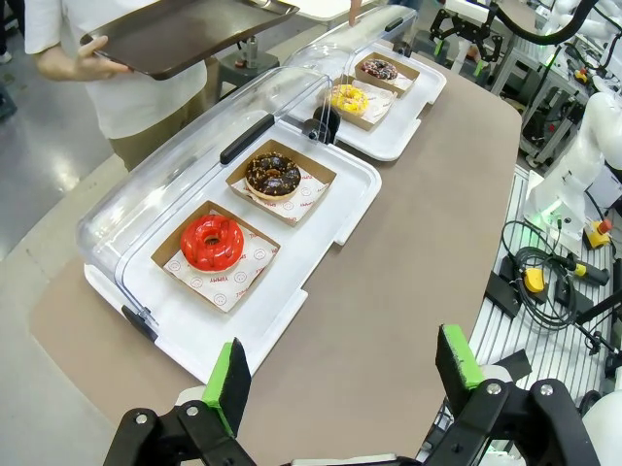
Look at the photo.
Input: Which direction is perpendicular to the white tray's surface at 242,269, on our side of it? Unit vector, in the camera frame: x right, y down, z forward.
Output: [0.14, -0.51, -0.85]
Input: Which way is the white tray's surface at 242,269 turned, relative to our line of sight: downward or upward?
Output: up
